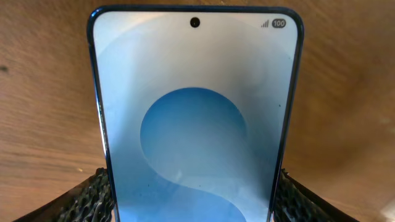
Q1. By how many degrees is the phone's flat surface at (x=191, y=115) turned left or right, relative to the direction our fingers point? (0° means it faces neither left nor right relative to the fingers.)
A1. 0°

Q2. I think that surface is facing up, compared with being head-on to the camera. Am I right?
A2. no

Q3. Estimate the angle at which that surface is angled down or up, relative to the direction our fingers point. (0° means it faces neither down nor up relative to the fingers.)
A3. 7° up

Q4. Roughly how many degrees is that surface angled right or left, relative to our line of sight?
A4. 2° left

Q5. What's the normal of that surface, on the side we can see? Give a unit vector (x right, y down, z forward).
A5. [-0.01, 0.33, -0.94]

